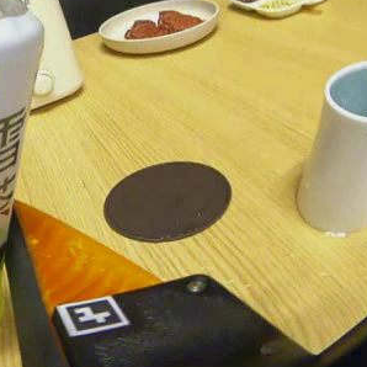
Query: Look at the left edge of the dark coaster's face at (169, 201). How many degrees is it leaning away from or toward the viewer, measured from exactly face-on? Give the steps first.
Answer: Normal (right, down, forward): (-0.06, -0.73, -0.68)
Result: away by 6 degrees
